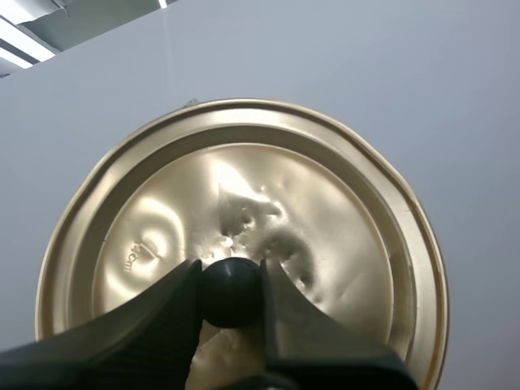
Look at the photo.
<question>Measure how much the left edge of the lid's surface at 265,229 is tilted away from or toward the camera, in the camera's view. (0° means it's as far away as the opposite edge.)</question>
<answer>Away by 2°.</answer>
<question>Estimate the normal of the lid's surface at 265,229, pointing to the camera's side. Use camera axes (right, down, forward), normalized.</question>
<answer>[-0.05, -0.19, -0.98]</answer>
